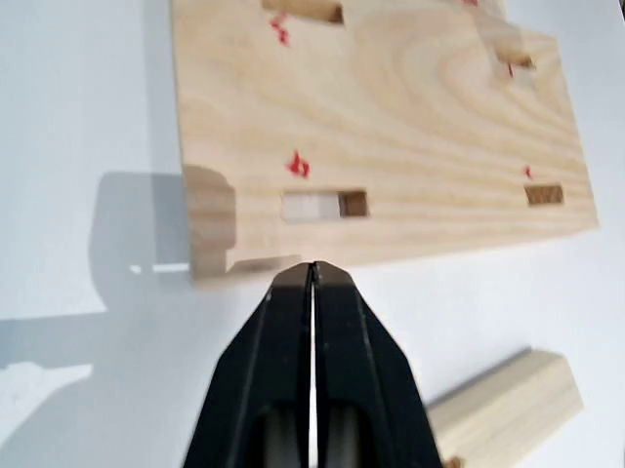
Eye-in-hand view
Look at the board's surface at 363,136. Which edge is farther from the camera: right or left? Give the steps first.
Normal (right, down, forward): (0.39, -0.15, -0.91)
Result: right
